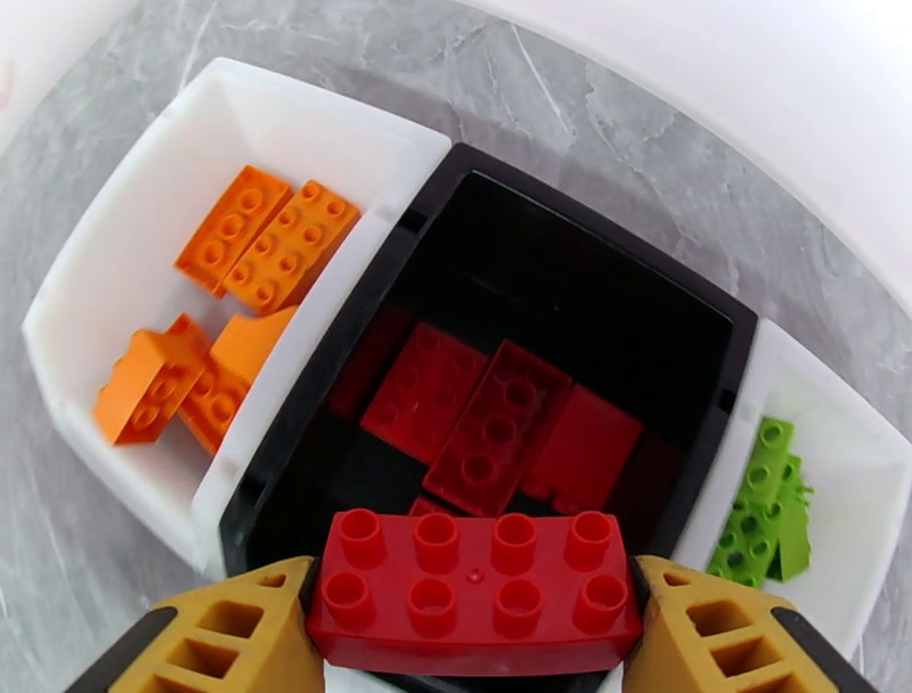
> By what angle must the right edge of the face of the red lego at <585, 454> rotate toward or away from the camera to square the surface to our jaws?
Turn it toward the camera by 5 degrees.
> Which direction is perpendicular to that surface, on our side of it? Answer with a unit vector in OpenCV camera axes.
(0.06, -0.23, -0.97)
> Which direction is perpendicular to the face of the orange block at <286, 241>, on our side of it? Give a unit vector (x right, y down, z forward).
(0.02, -0.26, -0.96)
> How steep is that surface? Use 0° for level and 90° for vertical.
2 degrees.
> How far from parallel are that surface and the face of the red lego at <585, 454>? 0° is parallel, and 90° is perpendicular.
3 degrees.
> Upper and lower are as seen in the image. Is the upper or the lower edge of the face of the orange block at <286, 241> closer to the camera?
Lower.
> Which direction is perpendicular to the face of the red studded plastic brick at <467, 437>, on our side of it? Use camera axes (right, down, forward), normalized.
(-0.01, -0.27, -0.96)
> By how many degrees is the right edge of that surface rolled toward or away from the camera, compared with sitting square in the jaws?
Away by 1 degree.
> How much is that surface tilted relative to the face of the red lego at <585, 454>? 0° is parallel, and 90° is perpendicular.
5 degrees.
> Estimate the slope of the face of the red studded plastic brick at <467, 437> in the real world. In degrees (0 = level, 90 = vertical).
4 degrees.
